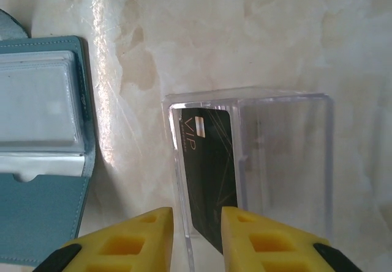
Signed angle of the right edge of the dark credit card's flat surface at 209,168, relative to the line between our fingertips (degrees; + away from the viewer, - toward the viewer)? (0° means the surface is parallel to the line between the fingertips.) -58
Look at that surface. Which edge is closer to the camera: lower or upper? The upper edge.
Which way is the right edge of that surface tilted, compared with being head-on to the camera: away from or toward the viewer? Toward the viewer.
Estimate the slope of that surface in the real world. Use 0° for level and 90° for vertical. 48°.
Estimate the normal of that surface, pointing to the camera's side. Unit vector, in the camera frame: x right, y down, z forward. x=-0.85, y=0.21, z=-0.49
